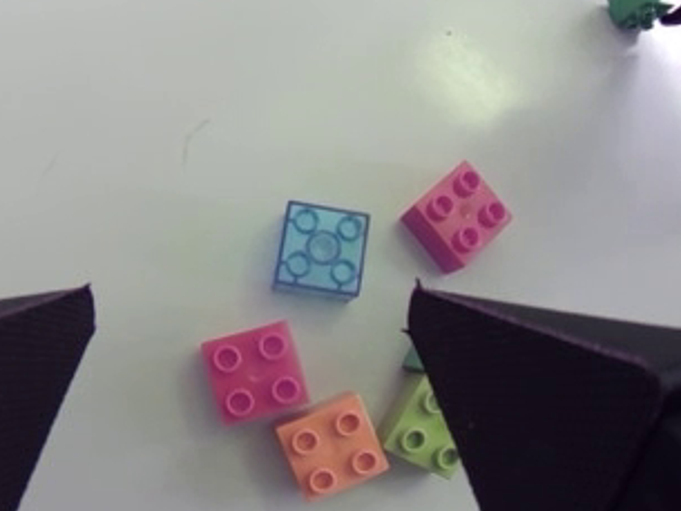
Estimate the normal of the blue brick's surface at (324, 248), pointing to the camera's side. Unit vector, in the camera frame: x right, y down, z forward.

[0.18, -0.21, -0.96]

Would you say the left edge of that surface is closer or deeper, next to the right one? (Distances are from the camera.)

Closer

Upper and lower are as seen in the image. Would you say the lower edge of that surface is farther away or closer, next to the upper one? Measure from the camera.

Closer

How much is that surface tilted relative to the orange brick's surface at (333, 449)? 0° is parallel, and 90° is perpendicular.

3°

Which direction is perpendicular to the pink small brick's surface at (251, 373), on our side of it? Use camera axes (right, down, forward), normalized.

[0.15, -0.20, -0.97]

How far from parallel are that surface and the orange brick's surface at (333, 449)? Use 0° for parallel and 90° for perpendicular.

3°

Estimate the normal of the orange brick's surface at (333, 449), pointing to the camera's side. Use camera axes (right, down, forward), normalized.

[0.19, -0.16, -0.97]

